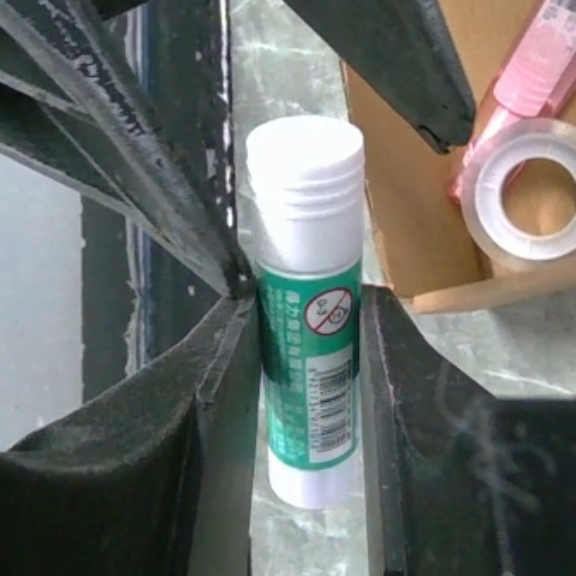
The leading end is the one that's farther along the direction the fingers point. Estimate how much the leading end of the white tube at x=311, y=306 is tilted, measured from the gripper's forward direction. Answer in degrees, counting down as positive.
-70
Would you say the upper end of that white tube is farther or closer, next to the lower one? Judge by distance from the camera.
Closer
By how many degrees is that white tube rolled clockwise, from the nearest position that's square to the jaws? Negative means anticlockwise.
2
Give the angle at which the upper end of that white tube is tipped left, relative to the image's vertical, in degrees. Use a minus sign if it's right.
0
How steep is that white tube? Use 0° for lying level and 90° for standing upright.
29°
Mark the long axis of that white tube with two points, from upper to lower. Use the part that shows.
x=311, y=115 and x=311, y=508
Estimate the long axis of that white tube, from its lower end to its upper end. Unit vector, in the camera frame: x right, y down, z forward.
x=-0.02, y=-0.81, z=-0.59
